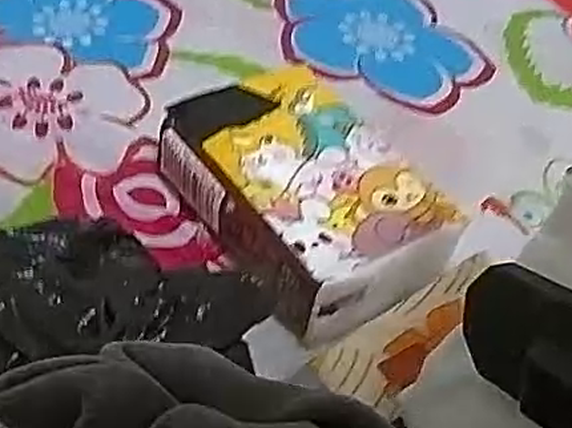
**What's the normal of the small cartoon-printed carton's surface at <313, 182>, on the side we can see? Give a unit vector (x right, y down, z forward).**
[0.07, -0.66, -0.75]

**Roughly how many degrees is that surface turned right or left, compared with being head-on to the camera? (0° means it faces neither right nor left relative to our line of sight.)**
8 degrees right

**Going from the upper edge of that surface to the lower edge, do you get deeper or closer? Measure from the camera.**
closer

